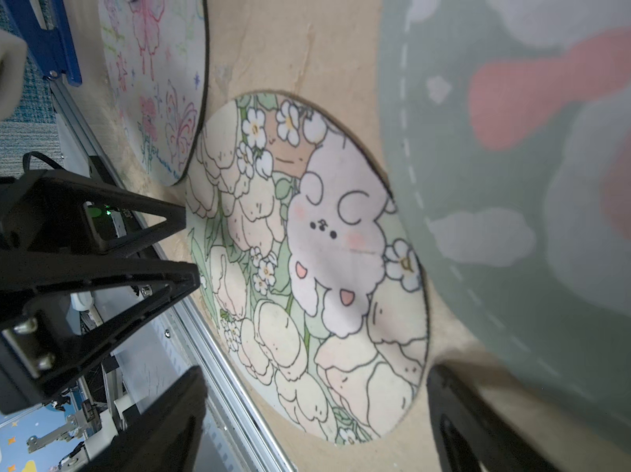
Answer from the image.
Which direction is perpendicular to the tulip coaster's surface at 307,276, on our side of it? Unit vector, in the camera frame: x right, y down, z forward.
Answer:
x=-0.65, y=0.24, z=-0.72
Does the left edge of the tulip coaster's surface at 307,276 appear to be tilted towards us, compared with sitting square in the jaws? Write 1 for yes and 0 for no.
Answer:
0
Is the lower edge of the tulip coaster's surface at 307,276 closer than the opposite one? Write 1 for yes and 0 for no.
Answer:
0
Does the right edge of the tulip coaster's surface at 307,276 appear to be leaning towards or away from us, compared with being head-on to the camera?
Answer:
towards us
